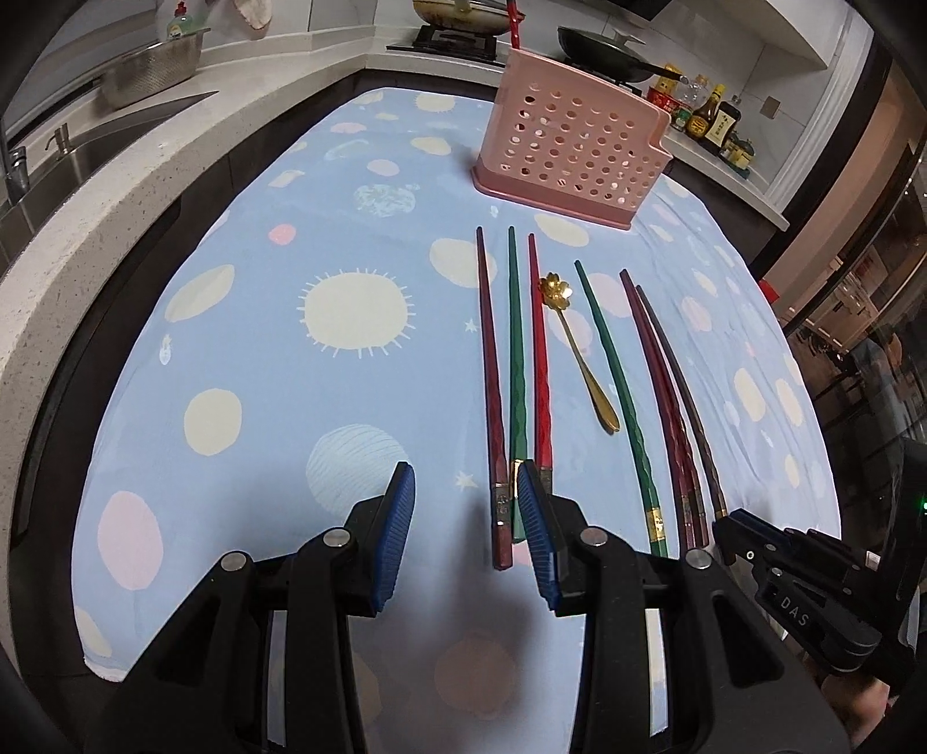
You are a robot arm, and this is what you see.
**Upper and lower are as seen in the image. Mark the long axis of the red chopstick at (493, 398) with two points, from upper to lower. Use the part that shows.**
(477, 227) and (504, 569)

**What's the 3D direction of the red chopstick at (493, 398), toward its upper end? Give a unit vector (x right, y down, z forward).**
x=-0.03, y=-0.84, z=0.54

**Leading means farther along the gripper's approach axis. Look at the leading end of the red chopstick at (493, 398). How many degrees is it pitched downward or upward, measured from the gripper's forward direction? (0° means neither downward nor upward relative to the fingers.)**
42° up

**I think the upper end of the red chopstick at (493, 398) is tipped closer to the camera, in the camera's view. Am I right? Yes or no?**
no

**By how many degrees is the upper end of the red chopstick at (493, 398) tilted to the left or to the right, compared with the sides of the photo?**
4° left

